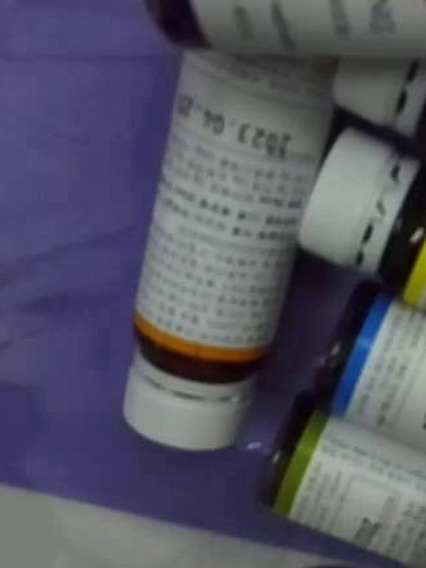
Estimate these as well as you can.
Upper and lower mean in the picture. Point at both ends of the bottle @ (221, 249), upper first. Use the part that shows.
(270, 44) and (173, 447)
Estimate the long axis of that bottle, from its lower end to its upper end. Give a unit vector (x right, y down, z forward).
(0.22, -0.89, -0.41)
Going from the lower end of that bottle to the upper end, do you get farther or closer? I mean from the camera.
Closer
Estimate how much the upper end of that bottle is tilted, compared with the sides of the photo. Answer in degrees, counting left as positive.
-14
